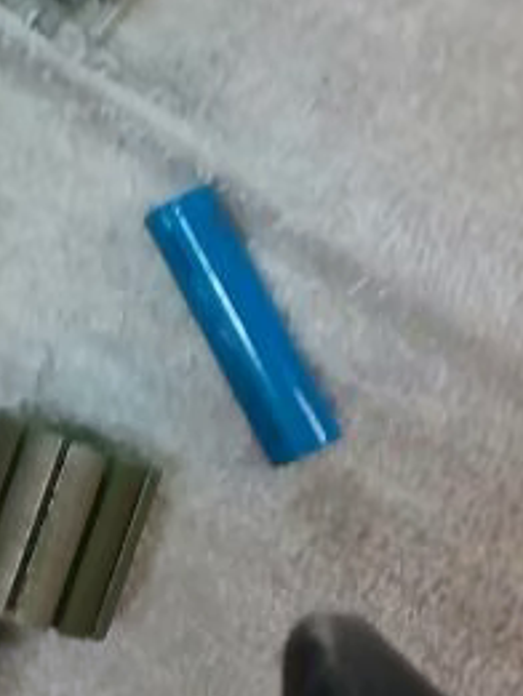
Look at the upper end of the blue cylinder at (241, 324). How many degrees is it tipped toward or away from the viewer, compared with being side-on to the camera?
1° away
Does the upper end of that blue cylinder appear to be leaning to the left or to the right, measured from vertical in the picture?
left
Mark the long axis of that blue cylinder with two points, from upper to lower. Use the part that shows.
(177, 198) and (307, 454)
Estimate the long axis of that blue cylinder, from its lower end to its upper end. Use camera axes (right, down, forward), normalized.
x=-0.44, y=-0.90, z=-0.01
